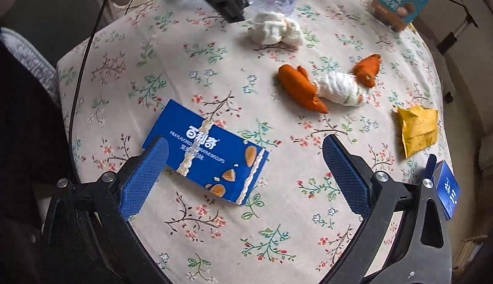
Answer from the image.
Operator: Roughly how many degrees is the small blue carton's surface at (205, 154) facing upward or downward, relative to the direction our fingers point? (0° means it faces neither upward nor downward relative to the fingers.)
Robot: 39° upward
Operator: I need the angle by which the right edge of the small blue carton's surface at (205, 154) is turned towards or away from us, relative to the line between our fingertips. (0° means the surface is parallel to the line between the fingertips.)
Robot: 6° away from us
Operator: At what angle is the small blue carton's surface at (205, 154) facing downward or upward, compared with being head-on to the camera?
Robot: 3° upward
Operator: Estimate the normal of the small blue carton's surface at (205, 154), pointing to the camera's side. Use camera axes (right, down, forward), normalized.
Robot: x=0.10, y=-0.12, z=-0.99
